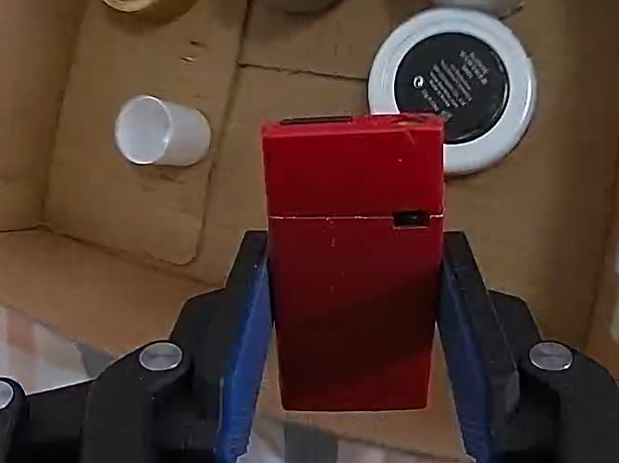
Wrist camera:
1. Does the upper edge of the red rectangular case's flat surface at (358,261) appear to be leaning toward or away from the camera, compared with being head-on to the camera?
toward the camera
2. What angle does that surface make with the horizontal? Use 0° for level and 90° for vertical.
21°
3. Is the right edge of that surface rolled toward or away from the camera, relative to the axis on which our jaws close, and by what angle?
toward the camera by 1°
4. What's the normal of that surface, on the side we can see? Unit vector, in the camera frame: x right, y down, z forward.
x=-0.08, y=0.36, z=-0.93
